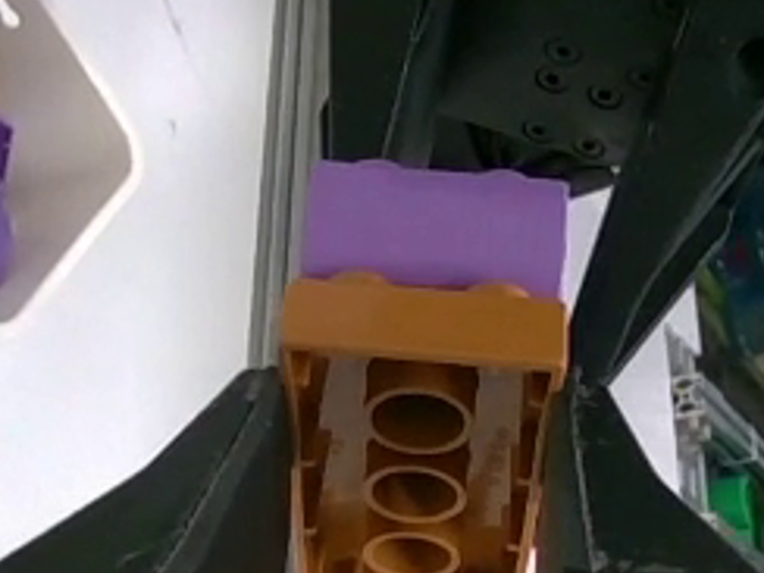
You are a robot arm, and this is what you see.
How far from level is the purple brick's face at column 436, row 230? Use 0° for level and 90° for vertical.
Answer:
61 degrees
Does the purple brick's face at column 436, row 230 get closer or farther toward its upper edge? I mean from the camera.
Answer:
Farther
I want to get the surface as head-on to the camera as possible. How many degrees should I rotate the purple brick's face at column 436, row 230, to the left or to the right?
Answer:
Turn it 1 degree right
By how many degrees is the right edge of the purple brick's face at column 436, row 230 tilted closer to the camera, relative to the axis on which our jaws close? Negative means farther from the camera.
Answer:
1
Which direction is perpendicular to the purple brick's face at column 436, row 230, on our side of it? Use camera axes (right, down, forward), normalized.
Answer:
x=-0.05, y=-0.45, z=-0.89
